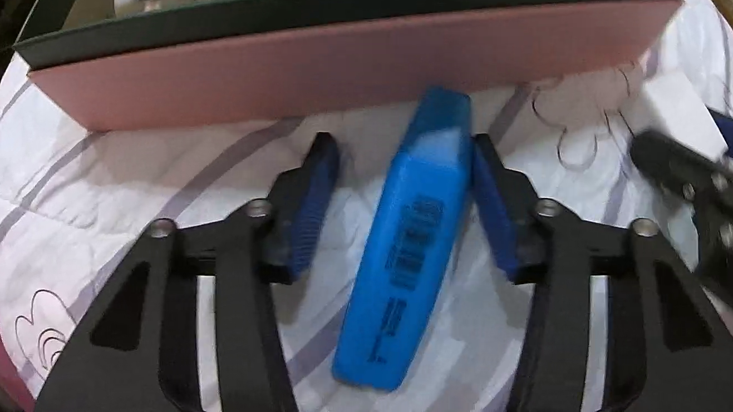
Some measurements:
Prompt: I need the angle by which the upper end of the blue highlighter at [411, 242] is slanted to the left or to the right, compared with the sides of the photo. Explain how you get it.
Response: Ends: upper [451, 90]; lower [363, 387]
Result: Right by 16 degrees

